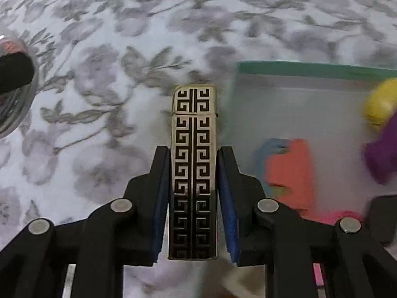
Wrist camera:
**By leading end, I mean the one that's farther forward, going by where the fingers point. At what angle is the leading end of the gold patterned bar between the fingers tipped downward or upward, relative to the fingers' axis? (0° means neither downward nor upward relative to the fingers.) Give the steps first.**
Ends: upper x=191, y=84; lower x=195, y=259
Axis, lower to upper (right, down, forward): x=-0.03, y=-0.97, z=0.23
Fingers: x=-0.03, y=-0.48, z=0.88
Result: 48° upward

